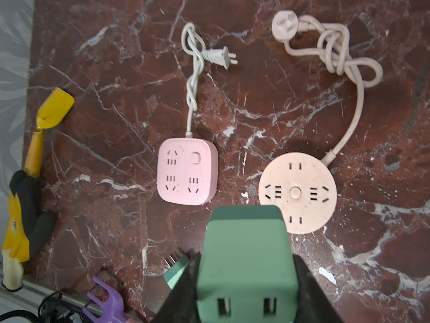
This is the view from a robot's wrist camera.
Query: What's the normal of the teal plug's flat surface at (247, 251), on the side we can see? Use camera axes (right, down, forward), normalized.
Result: [-0.10, -0.87, -0.48]
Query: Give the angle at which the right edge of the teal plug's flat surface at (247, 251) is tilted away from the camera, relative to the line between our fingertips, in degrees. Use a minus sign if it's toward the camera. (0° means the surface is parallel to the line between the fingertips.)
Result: -2
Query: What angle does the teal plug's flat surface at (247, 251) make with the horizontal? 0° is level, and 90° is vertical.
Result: 62 degrees
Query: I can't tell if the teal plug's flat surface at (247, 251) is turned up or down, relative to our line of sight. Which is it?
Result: Up
